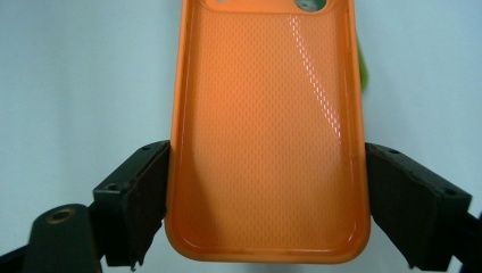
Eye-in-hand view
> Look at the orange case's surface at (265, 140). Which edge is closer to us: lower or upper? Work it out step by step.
Normal (right, down, forward): (0.00, -0.20, -0.98)
Result: the lower edge
